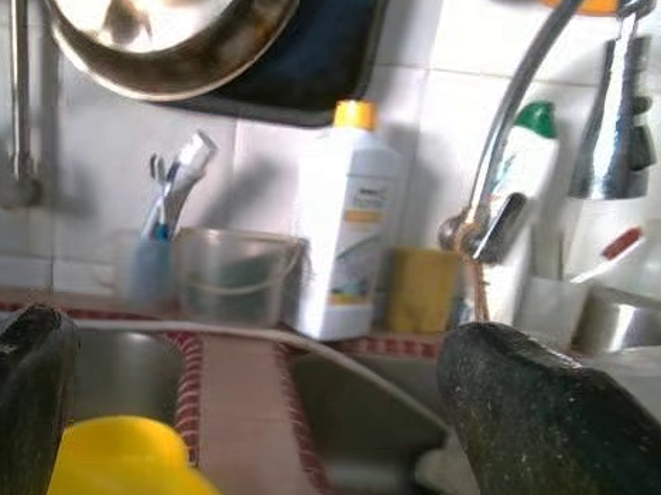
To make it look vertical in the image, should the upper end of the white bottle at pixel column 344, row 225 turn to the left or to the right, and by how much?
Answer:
turn it to the left by 6 degrees
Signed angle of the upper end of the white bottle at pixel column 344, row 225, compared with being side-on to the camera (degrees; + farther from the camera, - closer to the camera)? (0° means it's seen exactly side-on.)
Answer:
-5
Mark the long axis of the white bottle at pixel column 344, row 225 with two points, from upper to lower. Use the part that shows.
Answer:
column 357, row 101 and column 331, row 341
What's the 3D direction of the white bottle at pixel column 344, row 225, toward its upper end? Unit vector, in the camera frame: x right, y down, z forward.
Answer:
x=0.09, y=-0.99, z=-0.12
